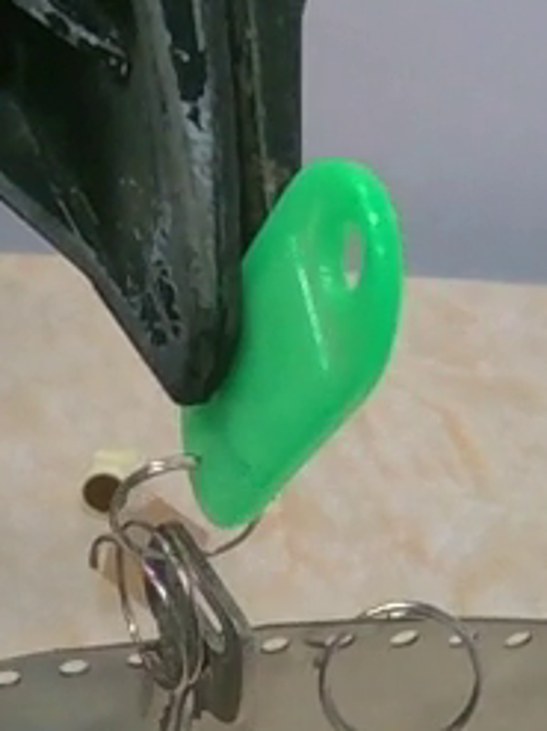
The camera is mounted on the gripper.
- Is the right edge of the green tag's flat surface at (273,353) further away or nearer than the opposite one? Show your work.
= Normal (right, down, forward): x=-0.89, y=0.02, z=-0.45
Result: nearer
